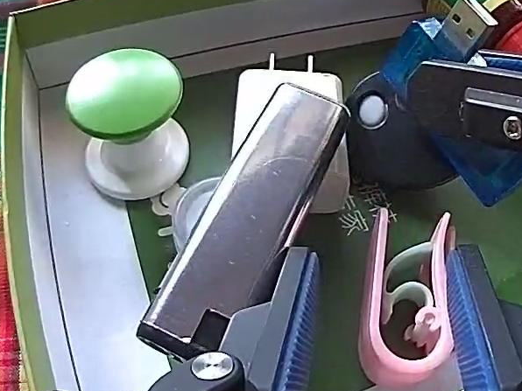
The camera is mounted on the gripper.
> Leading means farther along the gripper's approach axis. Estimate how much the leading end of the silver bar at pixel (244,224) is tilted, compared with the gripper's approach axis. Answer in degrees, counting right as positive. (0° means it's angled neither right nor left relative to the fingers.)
22
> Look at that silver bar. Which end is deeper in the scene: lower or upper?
upper
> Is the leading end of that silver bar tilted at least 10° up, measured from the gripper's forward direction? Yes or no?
yes
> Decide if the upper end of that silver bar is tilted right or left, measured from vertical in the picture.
right
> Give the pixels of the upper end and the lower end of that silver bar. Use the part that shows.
(321,92) and (170,357)
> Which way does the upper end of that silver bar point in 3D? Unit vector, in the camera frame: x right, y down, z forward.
[0.44, -0.76, 0.47]
